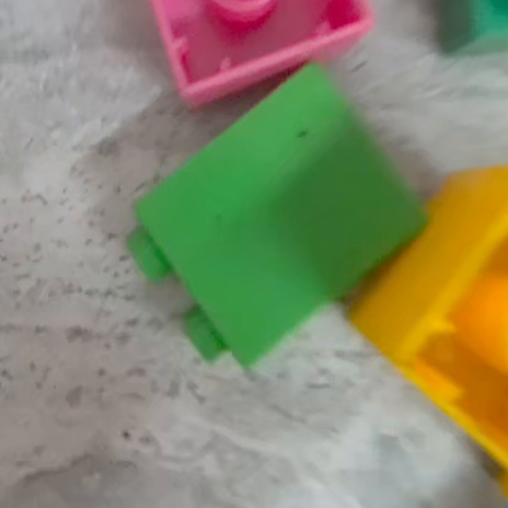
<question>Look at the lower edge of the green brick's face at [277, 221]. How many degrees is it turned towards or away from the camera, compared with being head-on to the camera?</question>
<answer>2° away</answer>
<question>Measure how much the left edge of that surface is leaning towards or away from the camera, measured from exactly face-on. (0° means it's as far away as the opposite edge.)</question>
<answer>6° towards</answer>
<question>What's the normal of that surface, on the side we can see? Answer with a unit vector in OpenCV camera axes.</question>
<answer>x=0.07, y=0.08, z=-0.99</answer>
